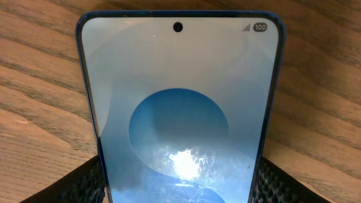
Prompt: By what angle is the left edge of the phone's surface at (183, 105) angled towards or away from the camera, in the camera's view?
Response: away by 1°

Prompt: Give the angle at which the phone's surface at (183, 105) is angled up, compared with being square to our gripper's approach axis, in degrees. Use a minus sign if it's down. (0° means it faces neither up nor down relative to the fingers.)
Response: 4

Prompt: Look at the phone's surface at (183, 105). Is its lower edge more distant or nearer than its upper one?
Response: more distant

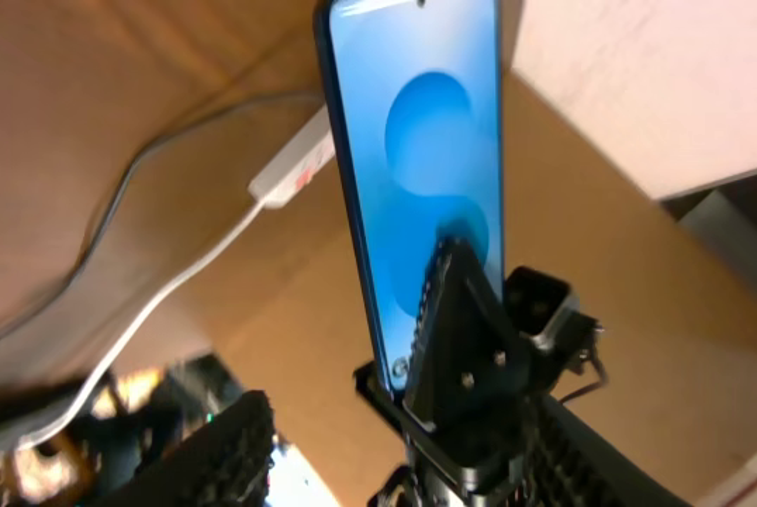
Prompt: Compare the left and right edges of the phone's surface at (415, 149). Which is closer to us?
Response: left

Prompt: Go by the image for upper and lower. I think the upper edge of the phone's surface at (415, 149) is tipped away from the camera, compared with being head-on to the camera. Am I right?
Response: no

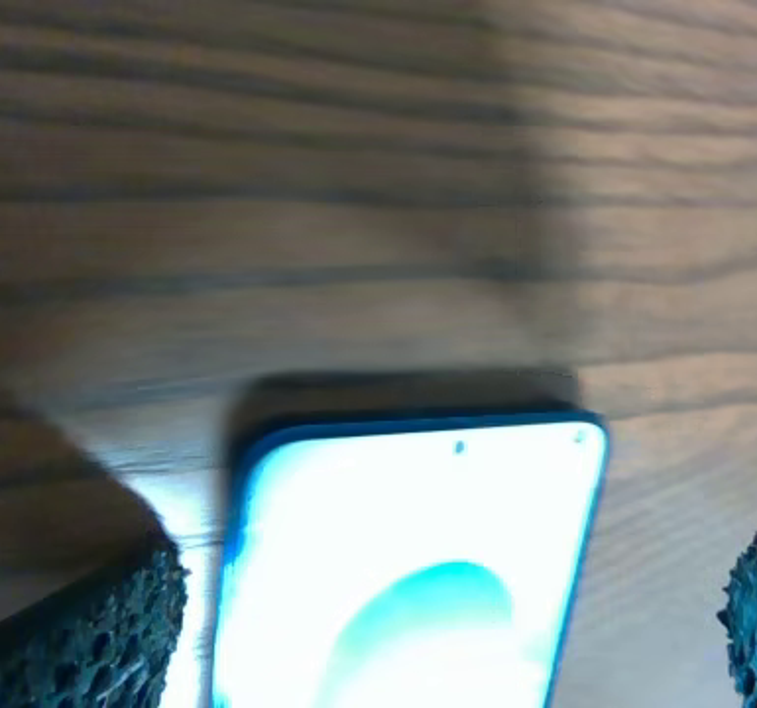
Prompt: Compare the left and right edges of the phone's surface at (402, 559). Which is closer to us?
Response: left

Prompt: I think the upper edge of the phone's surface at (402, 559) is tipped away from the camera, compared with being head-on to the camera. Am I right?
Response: no

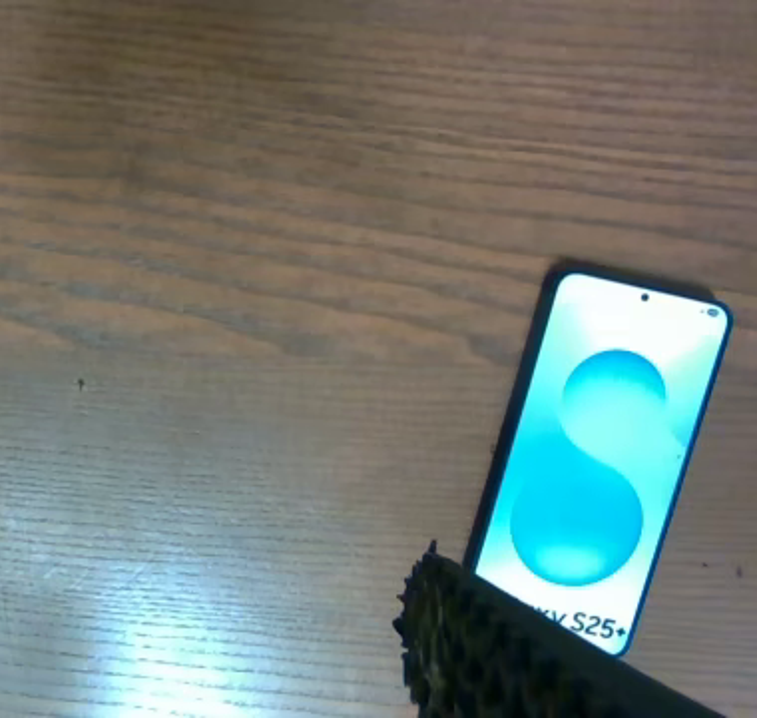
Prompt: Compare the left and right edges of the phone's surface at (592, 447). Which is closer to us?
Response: left

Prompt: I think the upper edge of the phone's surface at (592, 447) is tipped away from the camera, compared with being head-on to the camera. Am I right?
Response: no

